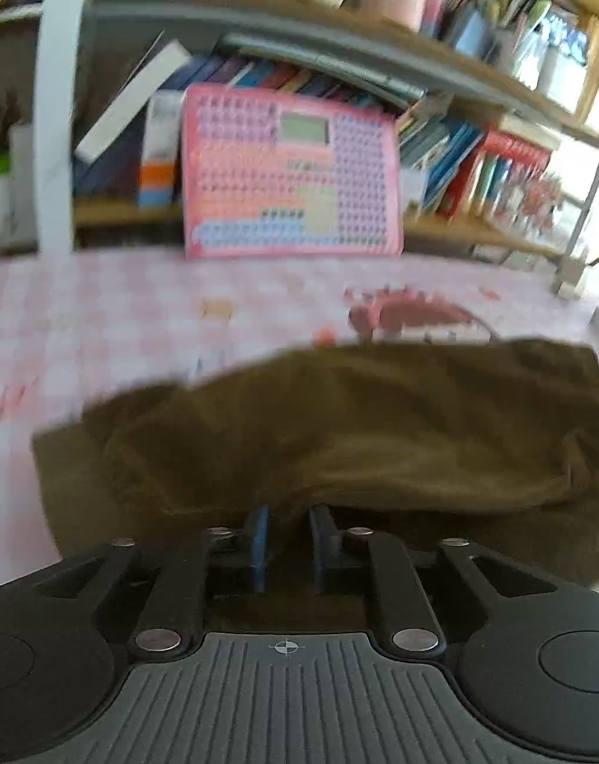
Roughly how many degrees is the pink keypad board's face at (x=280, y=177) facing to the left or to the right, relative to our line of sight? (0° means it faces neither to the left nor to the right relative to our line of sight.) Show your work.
Normal (right, down, forward): [0.50, 0.20, -0.84]
Result: 28° to the right
